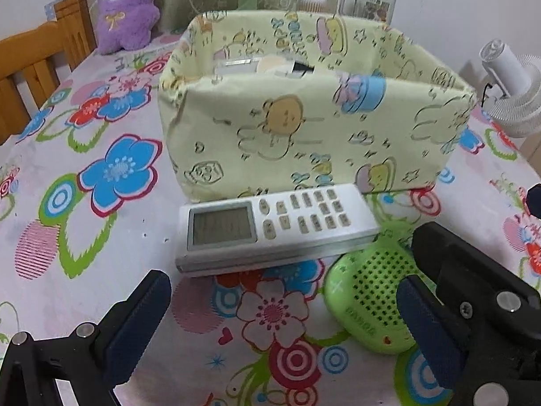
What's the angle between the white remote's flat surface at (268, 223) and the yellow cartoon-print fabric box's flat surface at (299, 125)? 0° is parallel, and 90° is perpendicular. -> 79 deg
